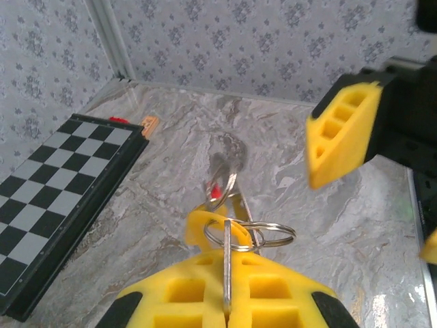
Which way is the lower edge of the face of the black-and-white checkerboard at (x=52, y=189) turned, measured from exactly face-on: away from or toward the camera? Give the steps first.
Normal (right, down, forward): x=-0.07, y=-0.65, z=-0.75
Result: toward the camera
